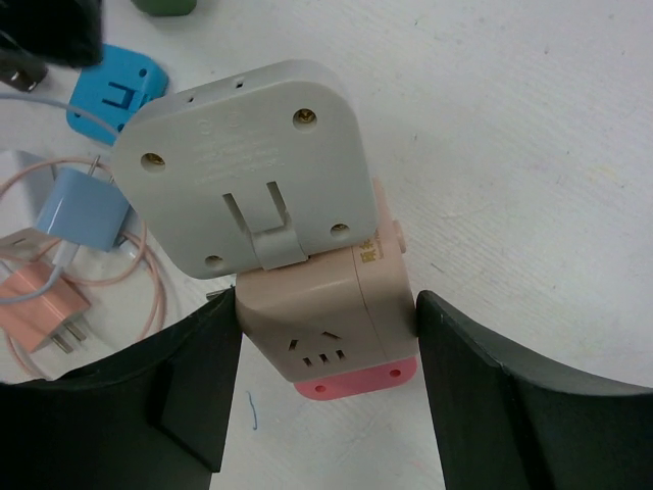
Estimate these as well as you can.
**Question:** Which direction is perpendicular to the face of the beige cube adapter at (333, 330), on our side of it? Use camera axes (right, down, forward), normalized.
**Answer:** (0.06, 0.67, -0.74)

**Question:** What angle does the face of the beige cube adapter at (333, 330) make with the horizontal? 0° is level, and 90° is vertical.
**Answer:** 50°

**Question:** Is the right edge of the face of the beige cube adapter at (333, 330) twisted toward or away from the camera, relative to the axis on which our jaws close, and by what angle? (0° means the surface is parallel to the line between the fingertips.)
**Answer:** Away by 4°

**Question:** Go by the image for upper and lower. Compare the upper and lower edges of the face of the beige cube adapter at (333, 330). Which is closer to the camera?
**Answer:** Upper

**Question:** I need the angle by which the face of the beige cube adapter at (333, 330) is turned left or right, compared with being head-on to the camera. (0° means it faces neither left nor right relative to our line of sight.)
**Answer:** Right by 7°

